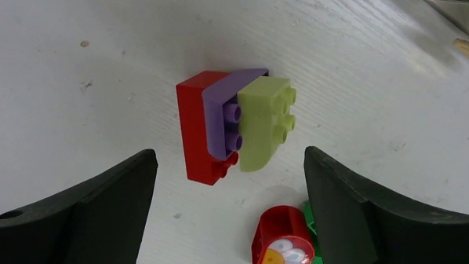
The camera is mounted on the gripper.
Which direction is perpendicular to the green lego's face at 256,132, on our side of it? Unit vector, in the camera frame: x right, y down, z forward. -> [-0.34, 0.43, -0.84]
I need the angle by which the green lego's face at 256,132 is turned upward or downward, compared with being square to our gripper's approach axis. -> 26 deg up
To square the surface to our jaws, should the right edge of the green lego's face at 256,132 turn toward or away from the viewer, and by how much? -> Turn it 19 deg away from the viewer
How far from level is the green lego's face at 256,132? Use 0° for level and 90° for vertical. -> 19 deg
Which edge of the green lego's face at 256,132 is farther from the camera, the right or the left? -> Left
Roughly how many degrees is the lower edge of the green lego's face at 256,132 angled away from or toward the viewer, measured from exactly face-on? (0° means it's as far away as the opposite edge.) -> 27 deg away
